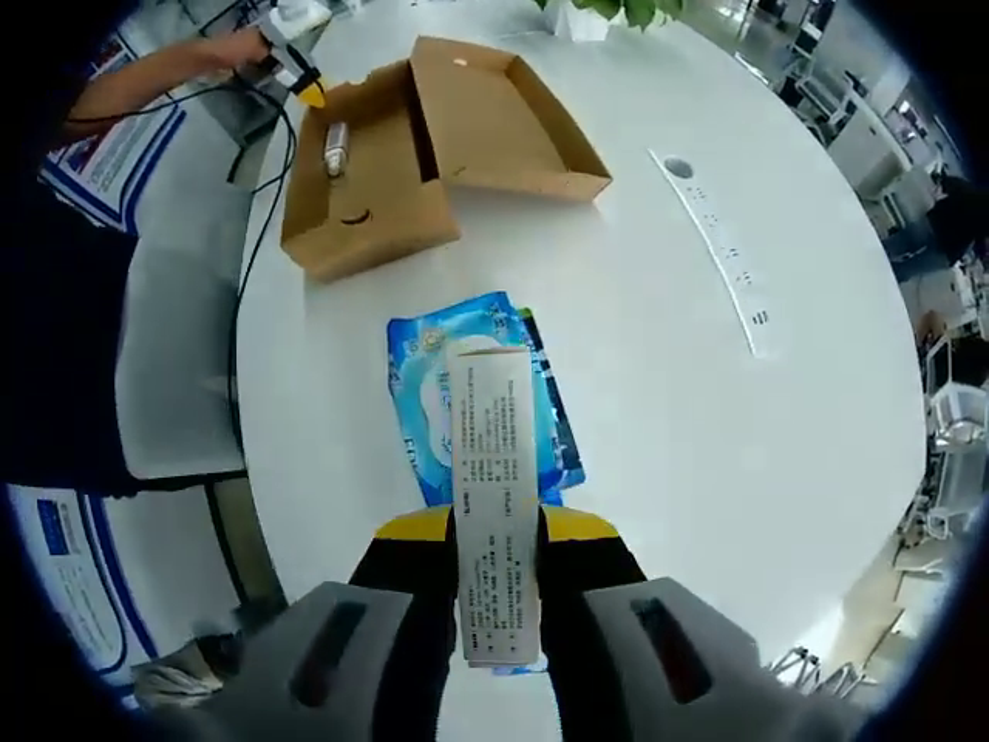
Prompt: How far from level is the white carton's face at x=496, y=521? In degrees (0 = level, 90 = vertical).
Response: 7 deg

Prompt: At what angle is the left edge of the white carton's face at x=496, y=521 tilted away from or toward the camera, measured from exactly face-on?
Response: away by 4 deg

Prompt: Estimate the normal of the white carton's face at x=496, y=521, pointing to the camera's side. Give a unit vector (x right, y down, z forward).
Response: (-0.07, -0.29, -0.95)

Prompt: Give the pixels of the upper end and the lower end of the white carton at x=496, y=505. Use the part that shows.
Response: x=492, y=336 and x=501, y=670

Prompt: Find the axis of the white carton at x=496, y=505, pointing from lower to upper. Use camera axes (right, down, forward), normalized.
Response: (-0.03, -0.96, 0.28)

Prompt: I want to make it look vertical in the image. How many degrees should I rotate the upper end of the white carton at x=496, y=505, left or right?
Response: turn it right by 2 deg

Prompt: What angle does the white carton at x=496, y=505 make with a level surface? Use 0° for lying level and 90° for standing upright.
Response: 6 deg

